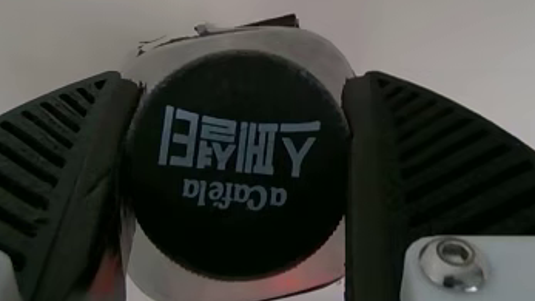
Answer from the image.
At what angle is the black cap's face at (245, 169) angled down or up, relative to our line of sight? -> down by 1°
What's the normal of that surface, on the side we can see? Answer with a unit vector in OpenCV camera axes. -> x=0.02, y=0.00, z=-1.00
